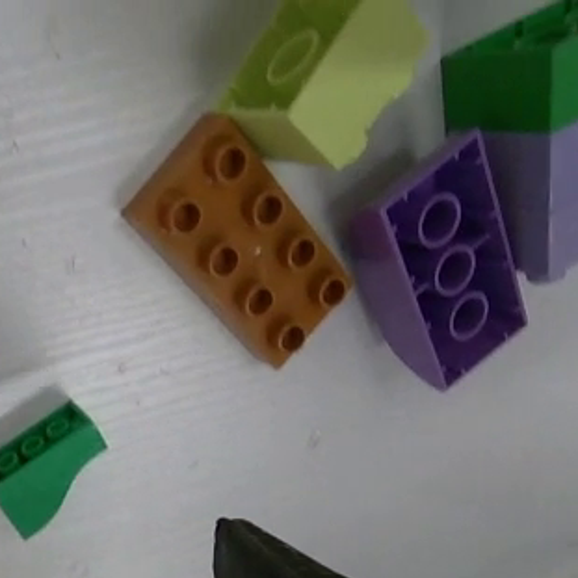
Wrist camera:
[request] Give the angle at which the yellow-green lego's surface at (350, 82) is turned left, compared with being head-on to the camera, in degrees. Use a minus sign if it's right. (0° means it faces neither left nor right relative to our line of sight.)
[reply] -39
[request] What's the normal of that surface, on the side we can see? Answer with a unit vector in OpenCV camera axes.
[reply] (0.58, 0.23, -0.78)
